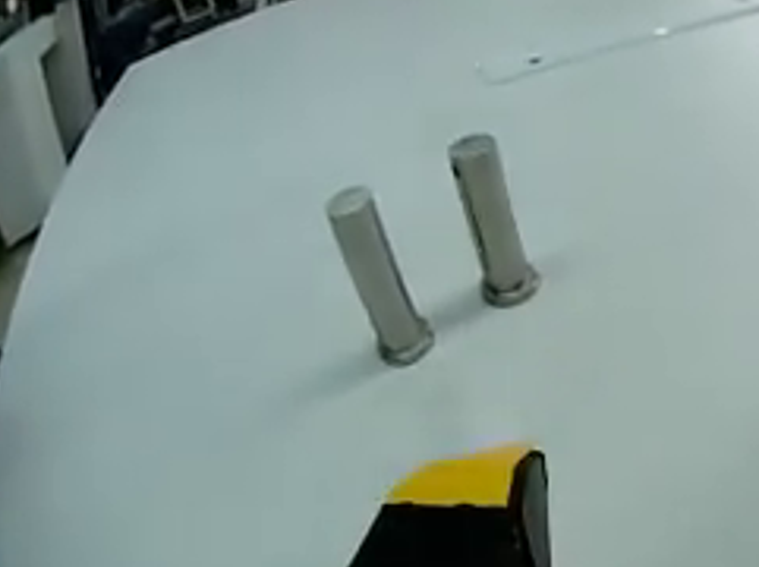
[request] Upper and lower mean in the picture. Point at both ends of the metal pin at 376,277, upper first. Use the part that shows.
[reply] 344,189 and 414,362
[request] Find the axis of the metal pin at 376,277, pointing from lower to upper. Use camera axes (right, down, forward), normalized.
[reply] [-0.35, -0.79, -0.50]
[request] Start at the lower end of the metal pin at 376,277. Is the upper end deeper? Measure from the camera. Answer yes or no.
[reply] No.
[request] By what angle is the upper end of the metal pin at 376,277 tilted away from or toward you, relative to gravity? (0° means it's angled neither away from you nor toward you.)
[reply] Away by 2 degrees.
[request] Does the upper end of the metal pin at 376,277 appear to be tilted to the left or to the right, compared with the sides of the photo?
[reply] Left.
